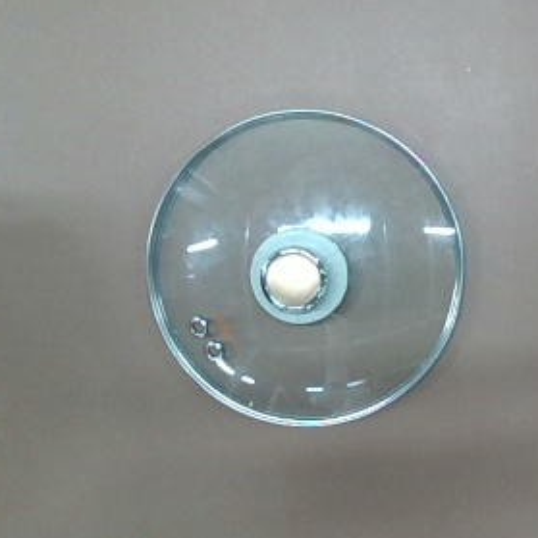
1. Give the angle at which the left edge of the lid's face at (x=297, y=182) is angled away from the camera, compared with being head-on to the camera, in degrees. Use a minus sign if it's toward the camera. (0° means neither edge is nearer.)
8
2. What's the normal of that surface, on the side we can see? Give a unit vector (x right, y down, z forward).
[-0.18, 0.08, -0.98]
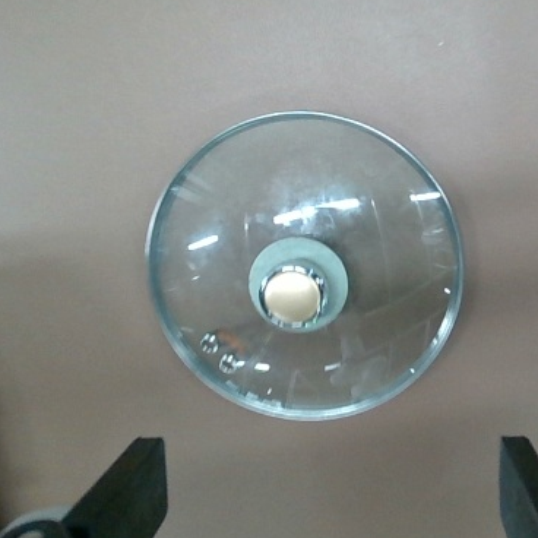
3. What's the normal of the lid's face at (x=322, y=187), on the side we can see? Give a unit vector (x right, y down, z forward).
[-0.19, 0.26, -0.95]
